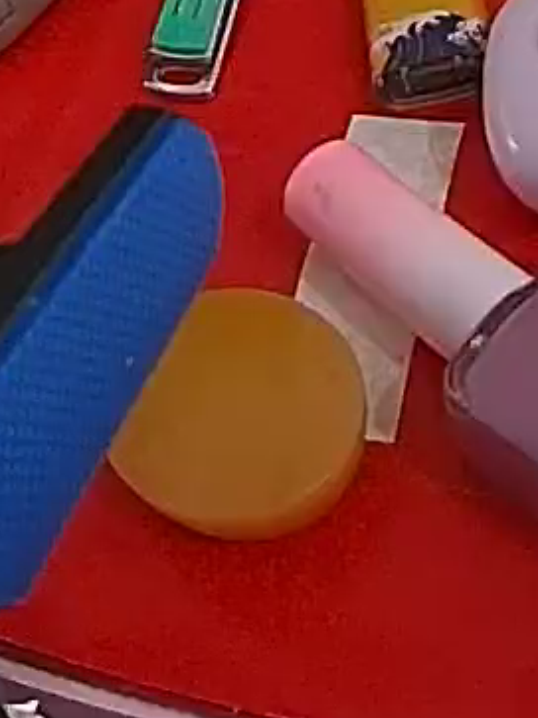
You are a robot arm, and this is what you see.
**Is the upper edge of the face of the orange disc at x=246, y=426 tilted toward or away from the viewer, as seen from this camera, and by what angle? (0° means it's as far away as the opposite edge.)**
Away from the viewer by 25 degrees

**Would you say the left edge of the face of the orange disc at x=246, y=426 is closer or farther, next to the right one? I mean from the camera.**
Farther

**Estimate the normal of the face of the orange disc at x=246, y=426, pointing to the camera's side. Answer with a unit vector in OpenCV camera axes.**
[-0.20, -0.46, -0.86]

